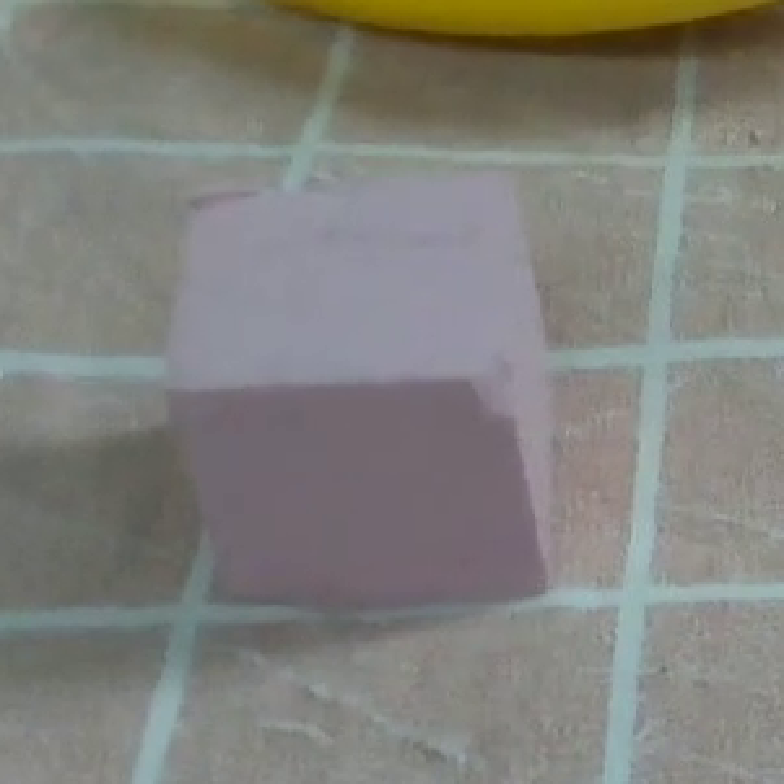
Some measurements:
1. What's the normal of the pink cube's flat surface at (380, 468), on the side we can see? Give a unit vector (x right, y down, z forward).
[-0.12, 0.68, -0.73]
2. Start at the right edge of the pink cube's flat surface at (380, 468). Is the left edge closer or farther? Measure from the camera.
Farther.
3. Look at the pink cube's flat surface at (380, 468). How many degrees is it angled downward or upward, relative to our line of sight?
Downward by 45°.
